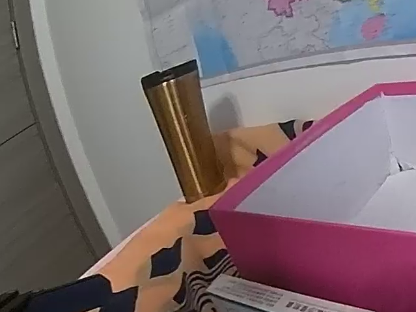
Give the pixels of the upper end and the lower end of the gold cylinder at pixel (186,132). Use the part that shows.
(167,66) and (208,197)
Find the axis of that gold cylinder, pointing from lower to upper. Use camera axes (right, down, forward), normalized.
x=-0.32, y=-0.90, z=-0.29
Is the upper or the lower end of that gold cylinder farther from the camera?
Lower.
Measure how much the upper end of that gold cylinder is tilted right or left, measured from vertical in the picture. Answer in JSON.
{"direction": "left", "degrees": 17}
